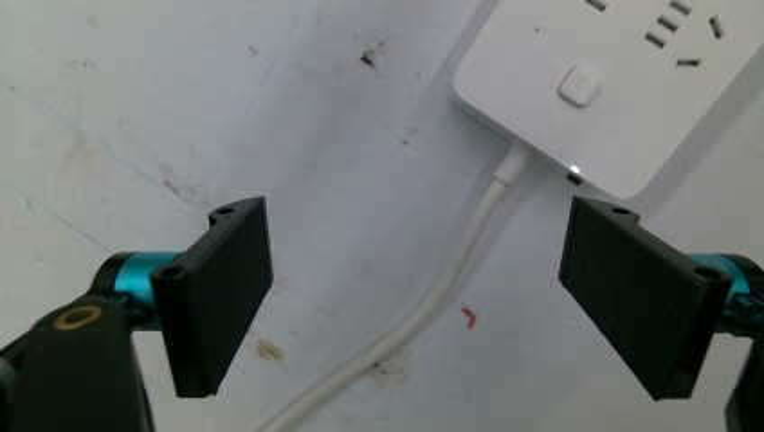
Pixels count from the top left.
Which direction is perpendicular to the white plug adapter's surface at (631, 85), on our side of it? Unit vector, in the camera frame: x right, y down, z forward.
[-0.16, 0.16, -0.98]
